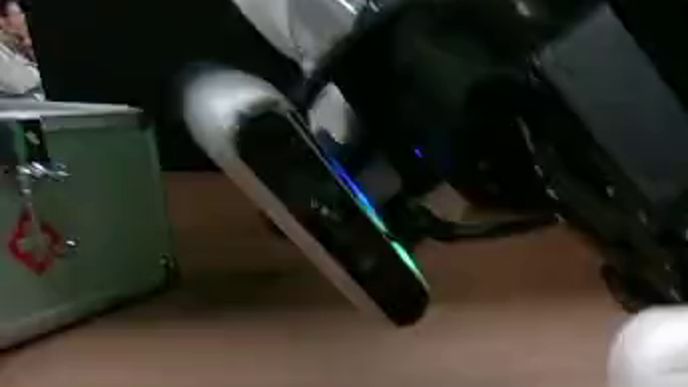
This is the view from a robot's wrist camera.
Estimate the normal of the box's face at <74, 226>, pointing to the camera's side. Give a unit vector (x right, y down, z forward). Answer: [0.92, 0.05, -0.38]
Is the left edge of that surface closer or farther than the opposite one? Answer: Closer
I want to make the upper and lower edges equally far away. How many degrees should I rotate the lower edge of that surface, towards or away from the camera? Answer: Turn it towards the camera by 4°
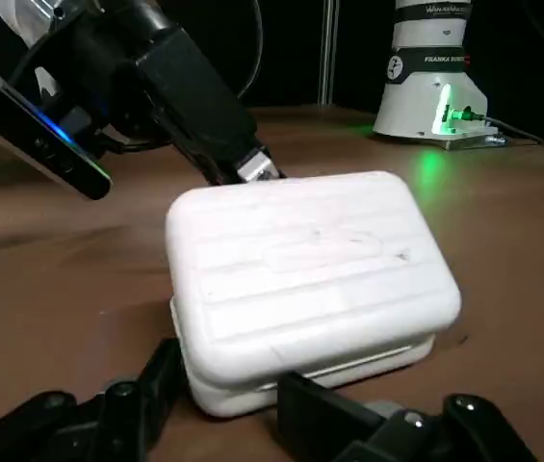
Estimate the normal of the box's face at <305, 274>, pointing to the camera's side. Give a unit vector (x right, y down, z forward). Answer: [0.20, -0.48, -0.85]
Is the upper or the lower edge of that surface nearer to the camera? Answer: Lower
